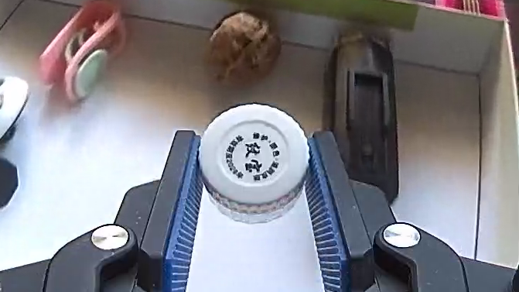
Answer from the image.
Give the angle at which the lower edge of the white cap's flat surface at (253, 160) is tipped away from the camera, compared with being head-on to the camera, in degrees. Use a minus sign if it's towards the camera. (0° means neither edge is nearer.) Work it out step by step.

Normal (right, down, forward): [-0.01, -0.33, -0.94]
Result: -18

